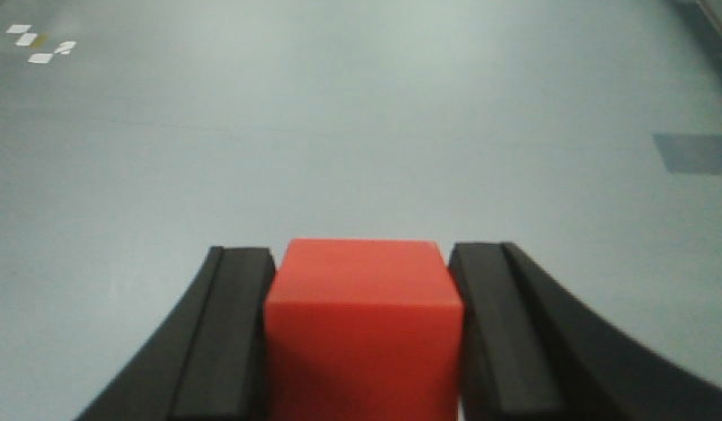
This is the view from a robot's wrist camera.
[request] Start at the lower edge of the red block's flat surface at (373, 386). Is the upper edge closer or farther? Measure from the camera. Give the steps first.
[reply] Normal (right, down, forward): [-0.04, 0.40, -0.92]
Result: Closer
